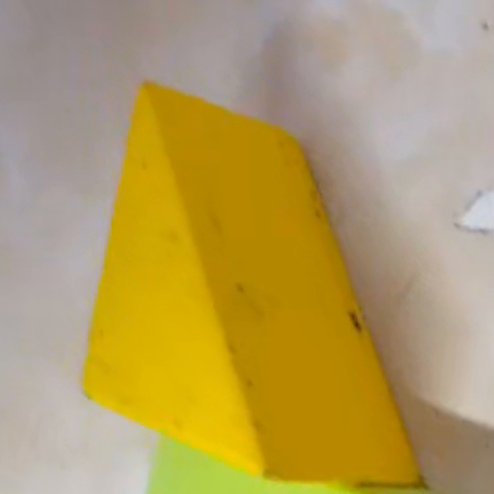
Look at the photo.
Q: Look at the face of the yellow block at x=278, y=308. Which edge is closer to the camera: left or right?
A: the left edge
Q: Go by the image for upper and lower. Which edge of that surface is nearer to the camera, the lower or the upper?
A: the lower edge
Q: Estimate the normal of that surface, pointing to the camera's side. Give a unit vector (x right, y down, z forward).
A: x=0.57, y=-0.59, z=-0.57
